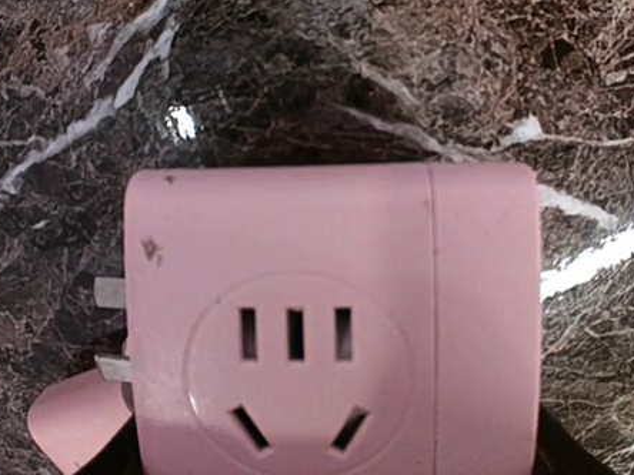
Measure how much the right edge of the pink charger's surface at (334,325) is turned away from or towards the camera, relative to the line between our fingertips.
1 deg towards.
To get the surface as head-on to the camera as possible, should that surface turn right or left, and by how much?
Turn it 1 deg right.
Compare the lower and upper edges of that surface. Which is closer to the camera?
Upper.
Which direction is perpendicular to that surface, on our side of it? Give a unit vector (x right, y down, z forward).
x=-0.06, y=0.11, z=-0.99
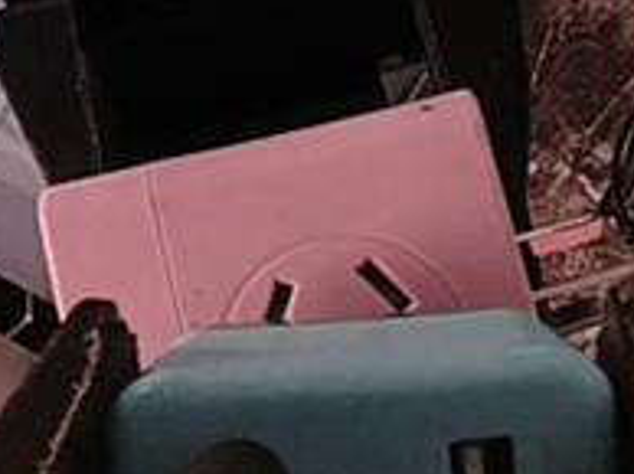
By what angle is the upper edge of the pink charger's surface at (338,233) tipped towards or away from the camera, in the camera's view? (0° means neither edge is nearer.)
3 deg away.
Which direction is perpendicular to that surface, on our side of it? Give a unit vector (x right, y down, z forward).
x=-0.04, y=-0.05, z=-1.00
